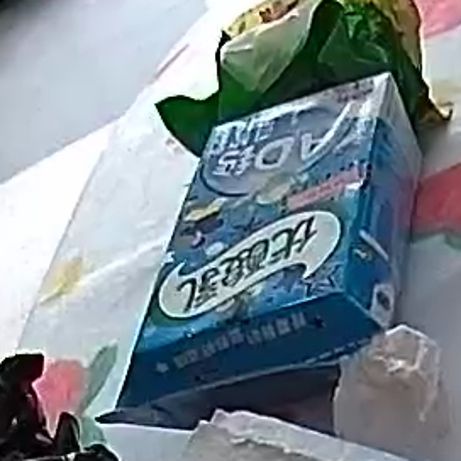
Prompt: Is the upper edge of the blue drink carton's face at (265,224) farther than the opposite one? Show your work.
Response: Normal (right, down, forward): (-0.46, -0.70, -0.55)
Result: Yep.

